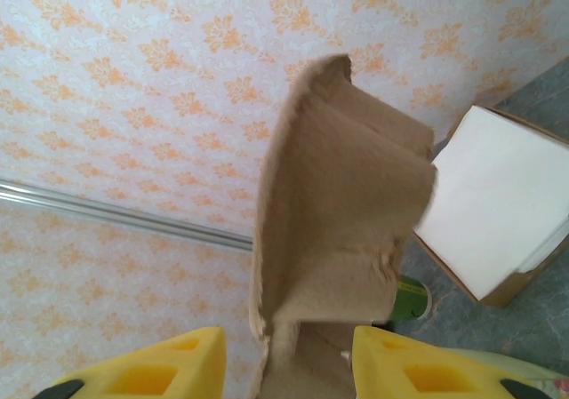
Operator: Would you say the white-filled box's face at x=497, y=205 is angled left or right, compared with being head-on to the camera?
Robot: left
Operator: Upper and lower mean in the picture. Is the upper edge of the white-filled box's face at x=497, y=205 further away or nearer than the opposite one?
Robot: further away
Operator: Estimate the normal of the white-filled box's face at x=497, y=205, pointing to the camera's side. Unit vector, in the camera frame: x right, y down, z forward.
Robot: x=-0.85, y=-0.25, z=-0.46
